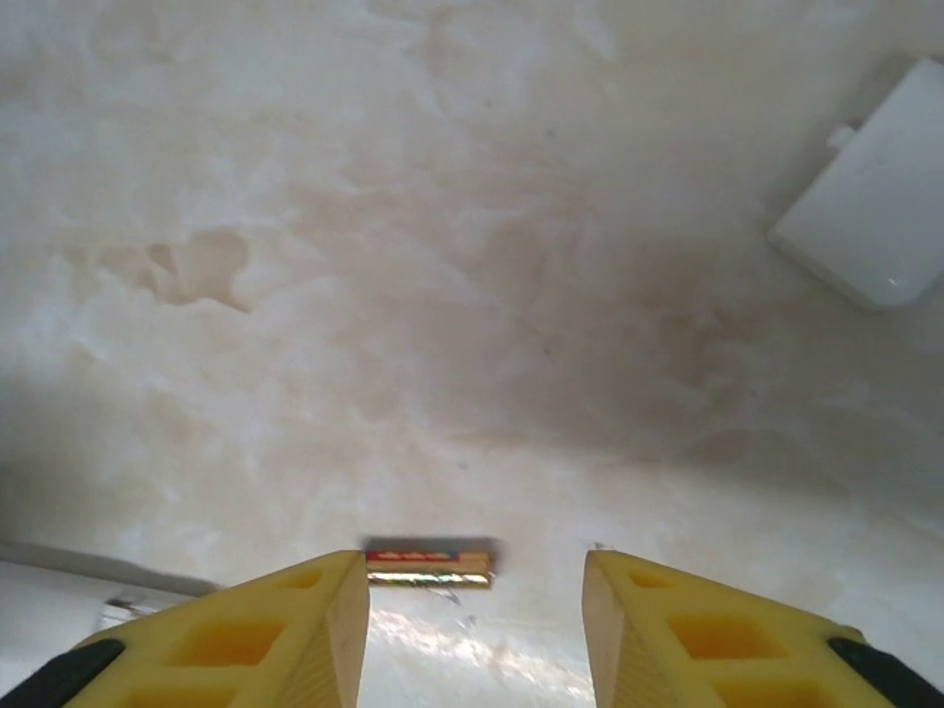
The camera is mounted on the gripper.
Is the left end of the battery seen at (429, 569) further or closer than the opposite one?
further
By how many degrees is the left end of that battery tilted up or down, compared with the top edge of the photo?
1 degree up
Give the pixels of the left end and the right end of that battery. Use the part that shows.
(365, 568) and (493, 571)
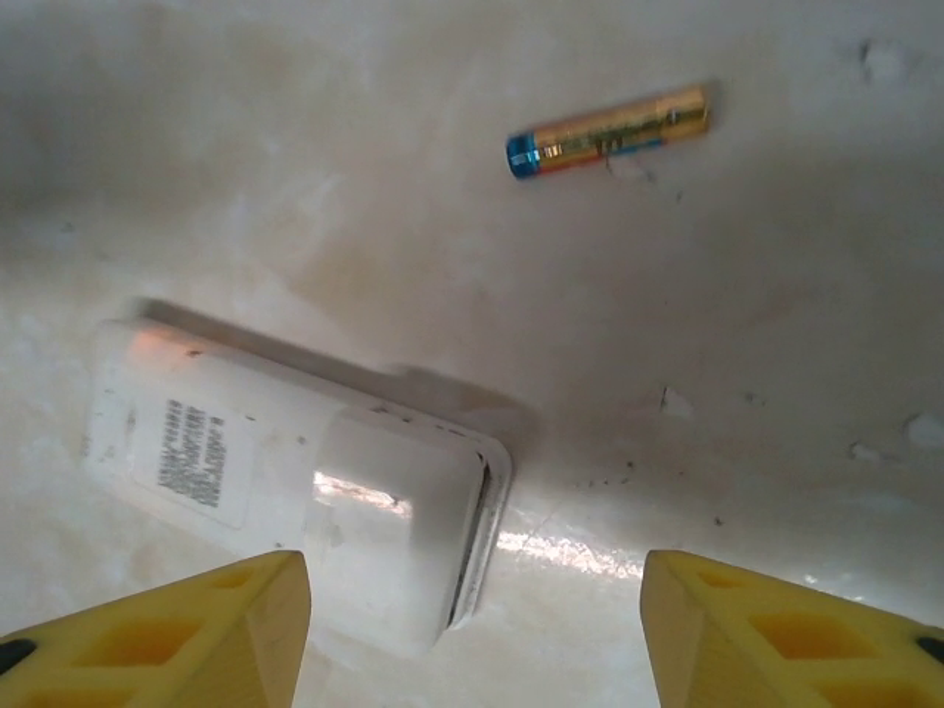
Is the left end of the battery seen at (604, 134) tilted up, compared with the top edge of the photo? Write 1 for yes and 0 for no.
0
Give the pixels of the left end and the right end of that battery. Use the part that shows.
(507, 159) and (709, 107)
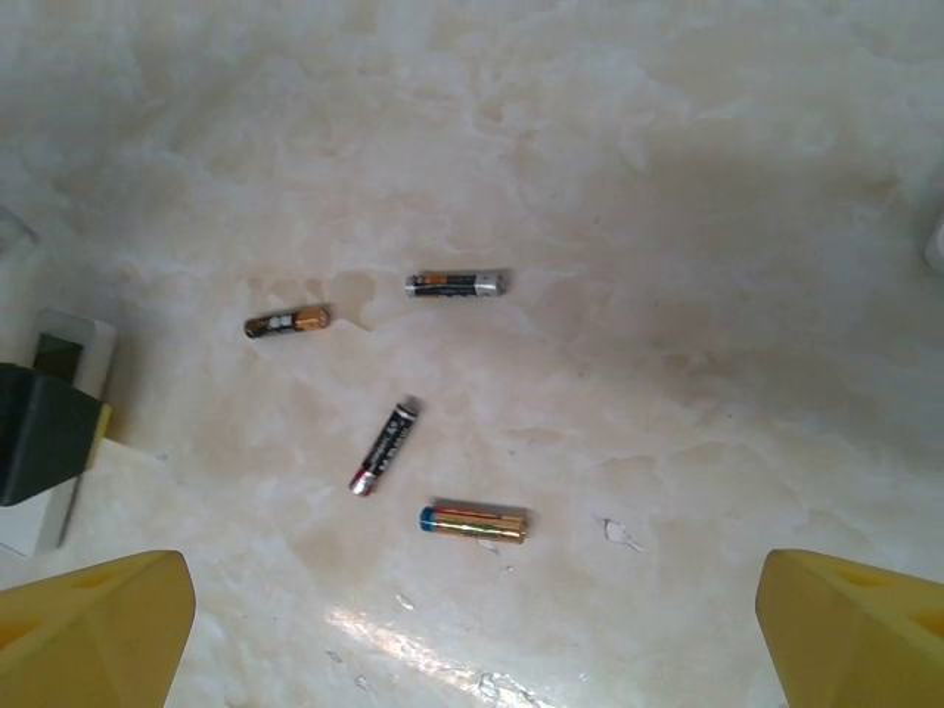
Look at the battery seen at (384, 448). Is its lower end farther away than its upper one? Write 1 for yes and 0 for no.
1
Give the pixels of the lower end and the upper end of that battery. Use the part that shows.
(356, 494) and (412, 404)
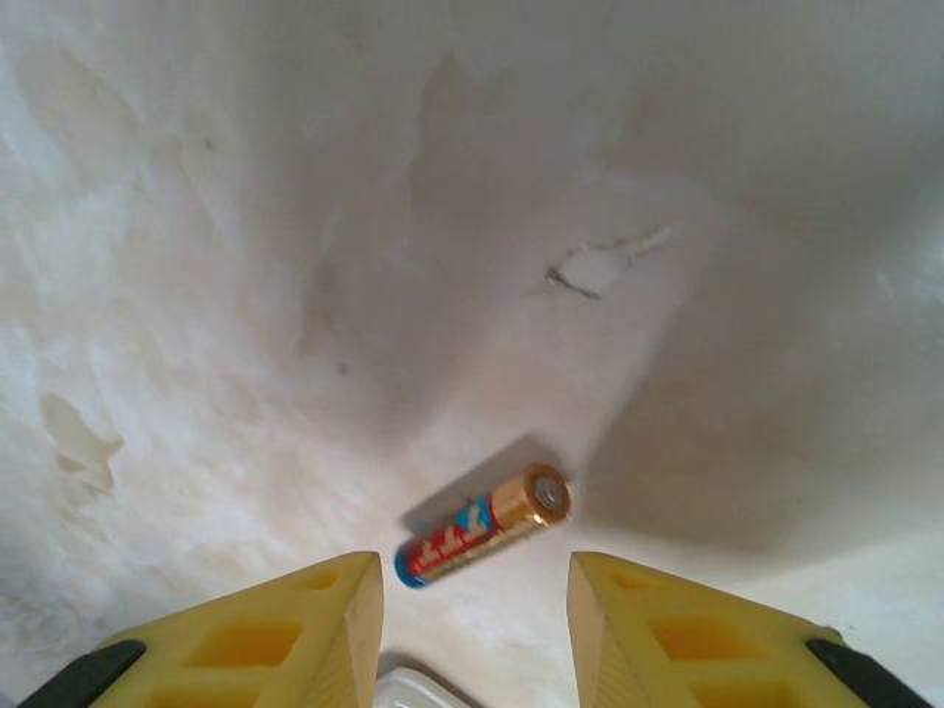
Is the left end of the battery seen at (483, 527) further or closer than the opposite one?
further
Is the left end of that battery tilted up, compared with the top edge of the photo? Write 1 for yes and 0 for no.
0
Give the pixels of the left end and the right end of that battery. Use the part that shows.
(397, 573) and (566, 482)
